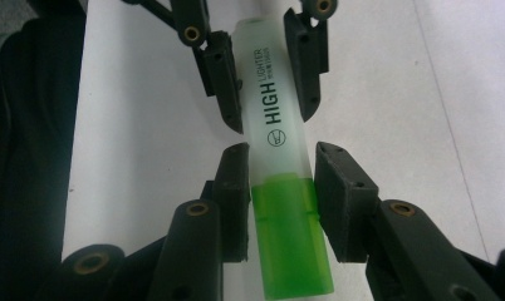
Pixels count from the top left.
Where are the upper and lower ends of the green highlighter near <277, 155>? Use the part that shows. <255, 18> and <300, 297>
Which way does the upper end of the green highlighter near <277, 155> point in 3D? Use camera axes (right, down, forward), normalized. (-0.12, -0.94, 0.32)
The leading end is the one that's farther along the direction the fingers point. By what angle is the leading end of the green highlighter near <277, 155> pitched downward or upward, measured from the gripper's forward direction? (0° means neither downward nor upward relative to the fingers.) upward by 54°
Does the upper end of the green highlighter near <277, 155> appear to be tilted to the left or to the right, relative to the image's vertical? to the left
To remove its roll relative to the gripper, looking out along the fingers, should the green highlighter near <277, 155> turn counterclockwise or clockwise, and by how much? turn it clockwise by 10°
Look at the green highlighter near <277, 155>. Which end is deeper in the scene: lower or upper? the upper end
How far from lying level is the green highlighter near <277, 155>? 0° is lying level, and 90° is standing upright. 3°
